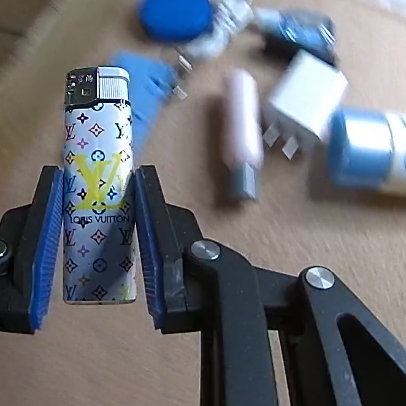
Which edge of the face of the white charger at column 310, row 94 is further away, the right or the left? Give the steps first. Normal (right, down, forward): (0.11, -0.28, -0.95)
Result: right
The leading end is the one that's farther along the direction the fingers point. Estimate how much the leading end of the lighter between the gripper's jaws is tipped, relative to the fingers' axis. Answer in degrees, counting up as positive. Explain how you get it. Ends: upper column 98, row 66; lower column 99, row 303
Axis, lower to upper (right, down, forward): (-0.07, -1.00, 0.07)
Fingers: (-0.25, -0.55, 0.80)
Result: 52
